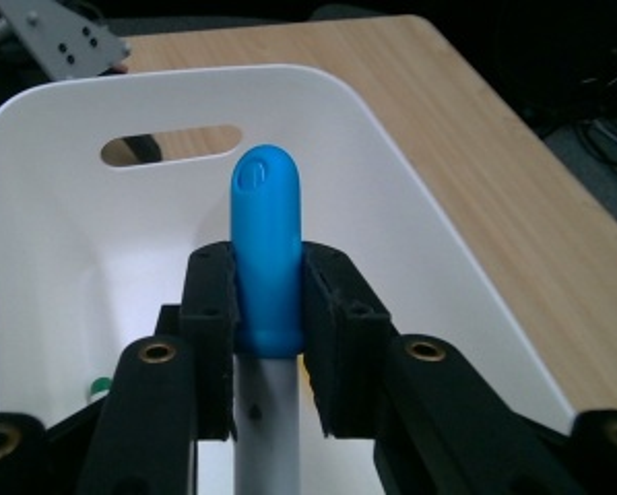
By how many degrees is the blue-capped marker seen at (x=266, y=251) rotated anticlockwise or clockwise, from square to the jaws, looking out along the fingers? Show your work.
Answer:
Ends: upper (x=264, y=145); lower (x=268, y=357)
Axis, lower to upper (right, down, forward): [-0.04, -0.97, 0.23]
Fingers: [-0.17, -0.31, 0.94]
Result: 0 degrees
